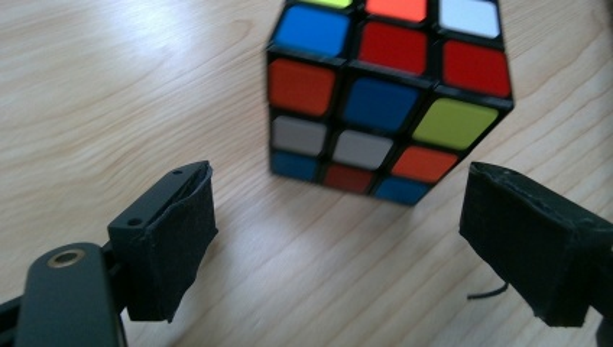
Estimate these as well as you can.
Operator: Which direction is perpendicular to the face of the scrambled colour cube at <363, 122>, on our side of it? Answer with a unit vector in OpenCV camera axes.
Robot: (-0.22, 0.80, -0.55)
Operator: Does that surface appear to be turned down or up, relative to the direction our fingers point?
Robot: down
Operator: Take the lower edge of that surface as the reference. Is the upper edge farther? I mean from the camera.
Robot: no
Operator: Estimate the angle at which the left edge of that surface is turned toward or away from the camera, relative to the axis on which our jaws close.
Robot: 13 degrees away from the camera
